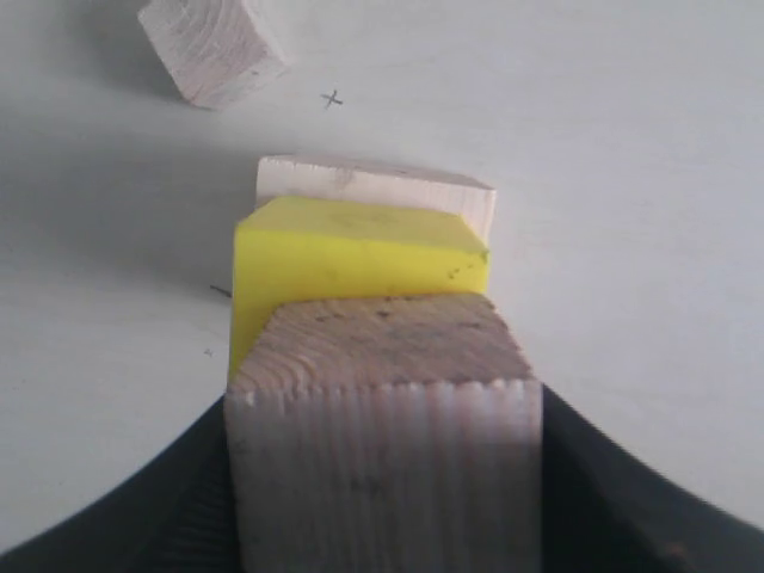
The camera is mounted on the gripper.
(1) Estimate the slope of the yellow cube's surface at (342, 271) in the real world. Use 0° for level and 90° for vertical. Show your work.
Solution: Normal (right, down, forward): x=-0.05, y=0.23, z=-0.97
Up: x=-0.05, y=0.23, z=-0.97
Result: 0 degrees
